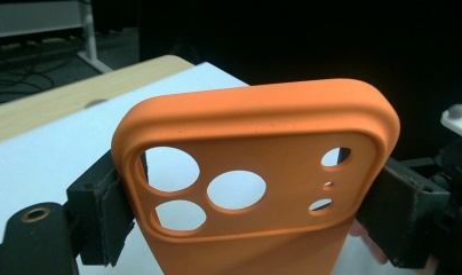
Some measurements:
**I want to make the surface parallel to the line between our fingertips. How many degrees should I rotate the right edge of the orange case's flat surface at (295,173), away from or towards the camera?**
Turn it towards the camera by 2°.

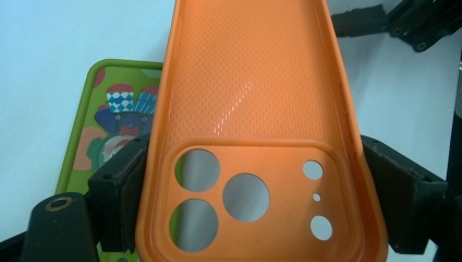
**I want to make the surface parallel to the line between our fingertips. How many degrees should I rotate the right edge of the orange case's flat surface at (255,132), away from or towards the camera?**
Turn it towards the camera by 1°.

